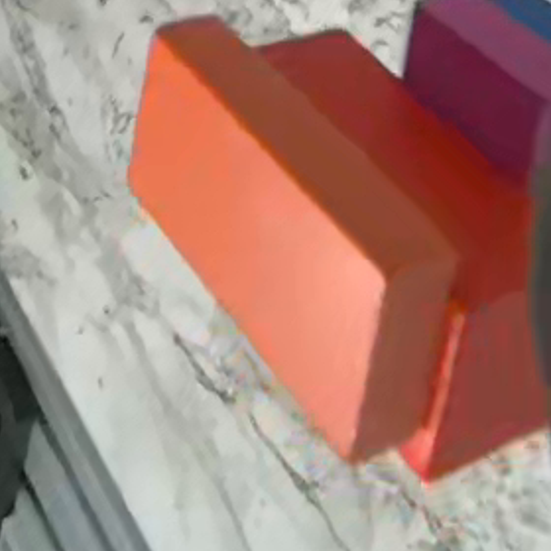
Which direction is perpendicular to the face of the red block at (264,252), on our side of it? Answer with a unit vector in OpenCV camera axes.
[-0.77, 0.25, -0.59]

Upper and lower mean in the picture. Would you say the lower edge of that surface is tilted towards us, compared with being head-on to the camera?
No.

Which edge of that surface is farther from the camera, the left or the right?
The left edge.

